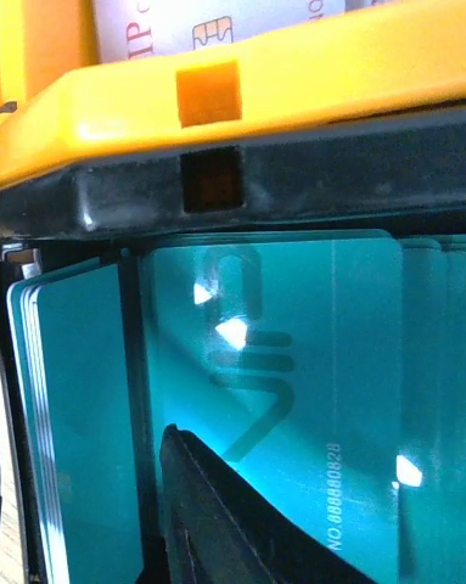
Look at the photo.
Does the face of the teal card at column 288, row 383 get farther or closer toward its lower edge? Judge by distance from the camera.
farther
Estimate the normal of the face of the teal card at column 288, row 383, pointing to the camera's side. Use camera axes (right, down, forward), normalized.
x=-0.04, y=0.20, z=-0.98
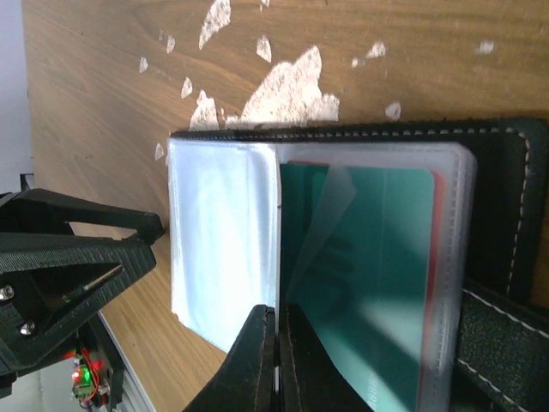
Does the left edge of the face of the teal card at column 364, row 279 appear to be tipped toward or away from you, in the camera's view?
away from me
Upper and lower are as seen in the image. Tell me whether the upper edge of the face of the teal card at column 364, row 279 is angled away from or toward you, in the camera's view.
toward me
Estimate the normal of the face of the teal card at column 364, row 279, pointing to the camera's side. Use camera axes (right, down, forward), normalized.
x=-0.71, y=0.12, z=-0.70
